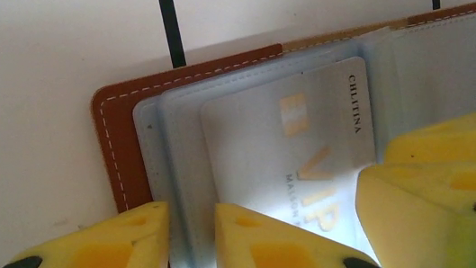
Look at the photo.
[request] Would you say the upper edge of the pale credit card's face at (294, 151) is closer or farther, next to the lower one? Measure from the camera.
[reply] Closer.
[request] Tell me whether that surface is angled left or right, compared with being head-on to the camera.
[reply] Right.
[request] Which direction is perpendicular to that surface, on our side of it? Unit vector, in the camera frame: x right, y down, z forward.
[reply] [0.48, 0.19, -0.86]
